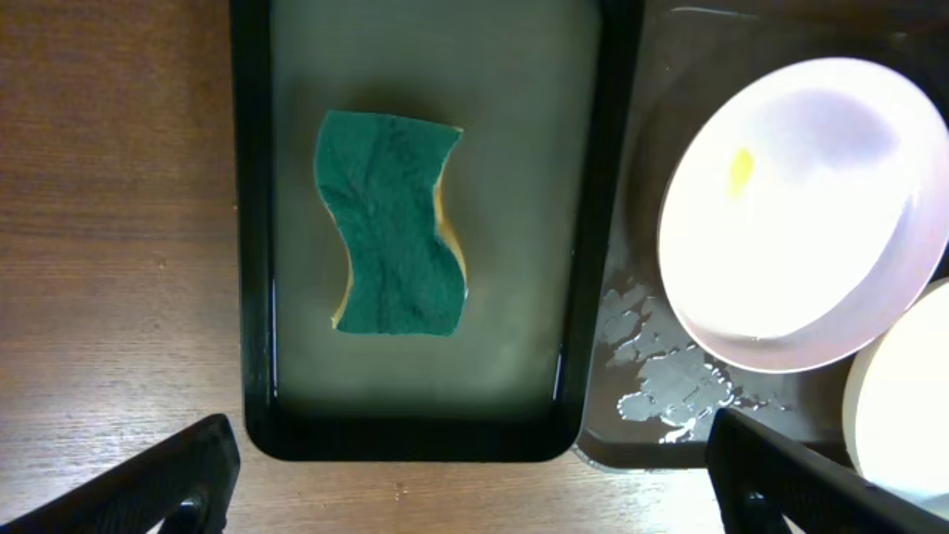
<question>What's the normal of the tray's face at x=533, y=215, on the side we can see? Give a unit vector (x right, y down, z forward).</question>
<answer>[0.11, 0.22, -0.97]</answer>
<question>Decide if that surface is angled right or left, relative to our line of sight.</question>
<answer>Right.</answer>
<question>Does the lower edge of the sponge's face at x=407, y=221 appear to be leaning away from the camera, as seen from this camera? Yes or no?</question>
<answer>Yes.</answer>
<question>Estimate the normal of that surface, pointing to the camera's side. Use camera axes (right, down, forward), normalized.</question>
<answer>[0.10, 0.25, -0.96]</answer>
